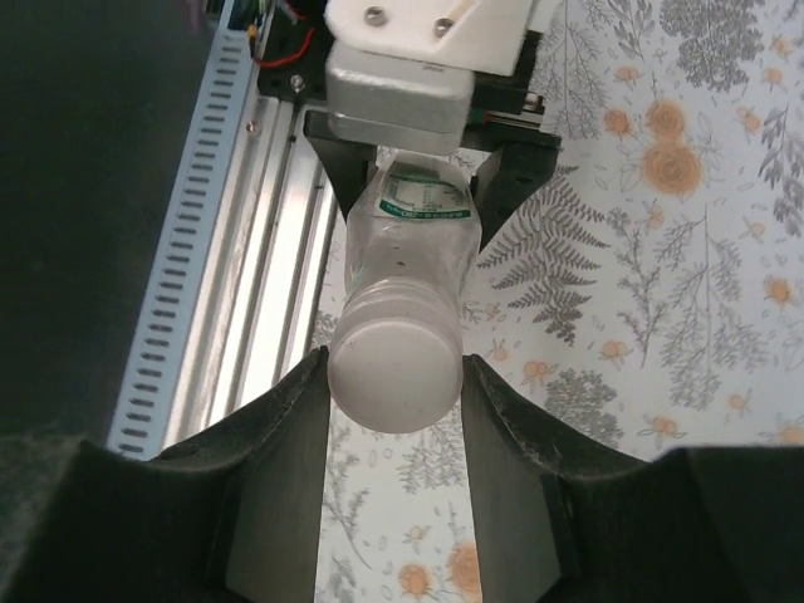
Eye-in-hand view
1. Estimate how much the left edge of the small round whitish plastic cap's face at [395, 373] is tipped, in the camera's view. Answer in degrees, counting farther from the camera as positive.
3
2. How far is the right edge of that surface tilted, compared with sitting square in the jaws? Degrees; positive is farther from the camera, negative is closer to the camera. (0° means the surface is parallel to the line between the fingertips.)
-1
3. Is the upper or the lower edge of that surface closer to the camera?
the upper edge
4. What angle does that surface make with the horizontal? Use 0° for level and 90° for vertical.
33°
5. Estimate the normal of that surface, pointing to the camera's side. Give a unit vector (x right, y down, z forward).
(-0.03, 0.37, -0.93)
